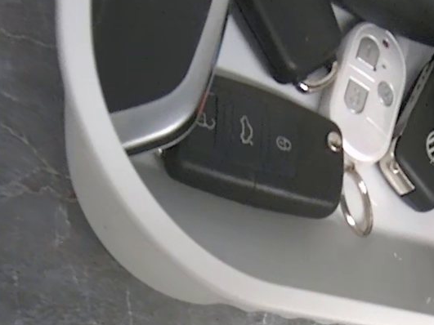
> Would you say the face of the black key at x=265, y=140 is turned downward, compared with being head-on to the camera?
nope
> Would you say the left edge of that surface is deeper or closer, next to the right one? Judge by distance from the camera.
closer
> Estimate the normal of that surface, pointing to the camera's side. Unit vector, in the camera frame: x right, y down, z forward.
(0.40, -0.32, -0.86)
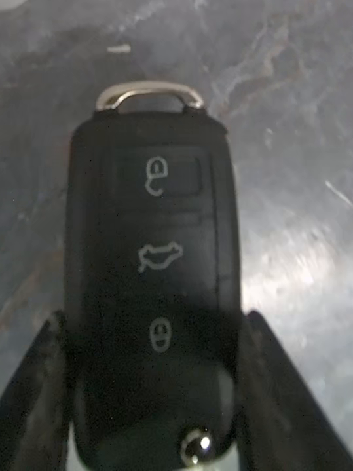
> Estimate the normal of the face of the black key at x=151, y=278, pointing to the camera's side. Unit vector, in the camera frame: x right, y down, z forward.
(0.10, 0.12, -0.99)
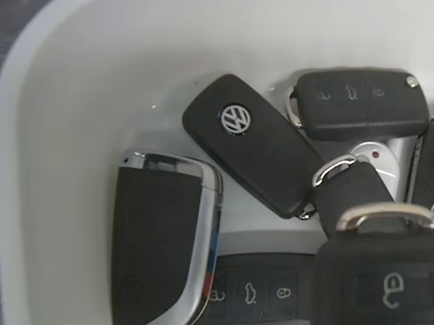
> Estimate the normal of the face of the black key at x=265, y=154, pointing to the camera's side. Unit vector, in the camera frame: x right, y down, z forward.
(-0.09, -0.21, -0.97)
